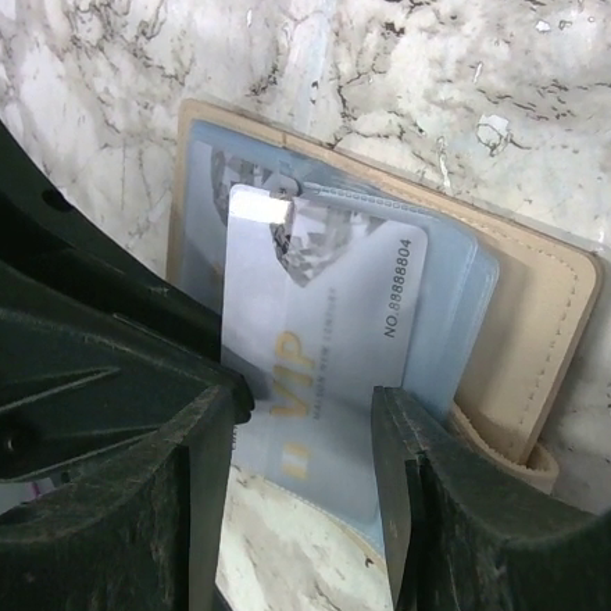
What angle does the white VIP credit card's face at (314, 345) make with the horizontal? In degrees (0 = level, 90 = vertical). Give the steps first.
Normal (right, down, forward): [-0.55, 0.26, -0.79]
Up: [-0.79, 0.12, -0.60]
Result: 19°
